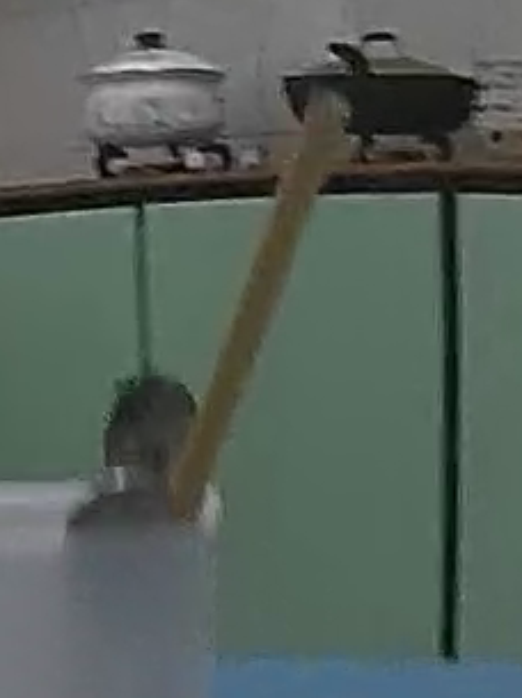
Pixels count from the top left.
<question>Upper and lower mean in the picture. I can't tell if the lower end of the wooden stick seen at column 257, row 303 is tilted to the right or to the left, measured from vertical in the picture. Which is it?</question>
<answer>To the left</answer>
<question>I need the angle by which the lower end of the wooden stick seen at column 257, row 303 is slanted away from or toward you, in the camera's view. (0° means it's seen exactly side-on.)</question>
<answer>19° away from me</answer>
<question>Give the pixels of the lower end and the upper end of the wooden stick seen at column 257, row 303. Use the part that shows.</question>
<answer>column 177, row 521 and column 339, row 87</answer>
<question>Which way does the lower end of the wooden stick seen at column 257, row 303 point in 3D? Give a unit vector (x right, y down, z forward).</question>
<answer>(-0.33, 0.88, 0.34)</answer>
